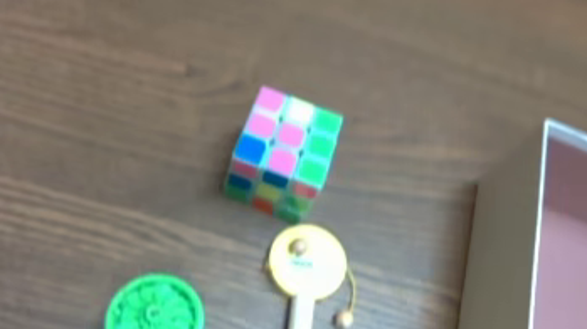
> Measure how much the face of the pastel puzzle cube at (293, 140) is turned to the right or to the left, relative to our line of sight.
To the right by 14°
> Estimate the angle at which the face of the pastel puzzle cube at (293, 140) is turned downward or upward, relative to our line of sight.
Upward by 30°
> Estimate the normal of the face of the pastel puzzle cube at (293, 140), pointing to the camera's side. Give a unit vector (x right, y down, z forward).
x=0.20, y=-0.45, z=-0.87
